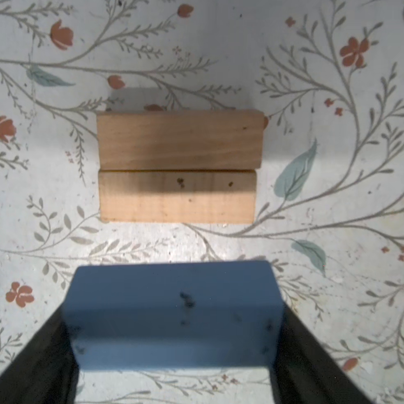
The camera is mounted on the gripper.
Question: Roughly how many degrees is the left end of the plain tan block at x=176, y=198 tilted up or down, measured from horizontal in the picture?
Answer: Up by 1 degree.

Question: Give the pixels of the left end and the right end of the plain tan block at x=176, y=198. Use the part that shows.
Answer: x=97, y=196 and x=256, y=200

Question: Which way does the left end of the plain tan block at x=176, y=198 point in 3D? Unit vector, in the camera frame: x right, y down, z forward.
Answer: x=-1.00, y=-0.02, z=-0.07

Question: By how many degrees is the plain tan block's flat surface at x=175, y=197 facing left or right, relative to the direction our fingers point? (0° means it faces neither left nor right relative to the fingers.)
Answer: Left by 2 degrees.

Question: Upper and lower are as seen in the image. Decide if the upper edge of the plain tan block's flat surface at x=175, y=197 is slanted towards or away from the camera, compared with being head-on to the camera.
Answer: Towards.

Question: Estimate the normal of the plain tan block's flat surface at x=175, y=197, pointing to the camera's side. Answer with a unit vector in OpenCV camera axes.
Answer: x=0.06, y=0.40, z=-0.91

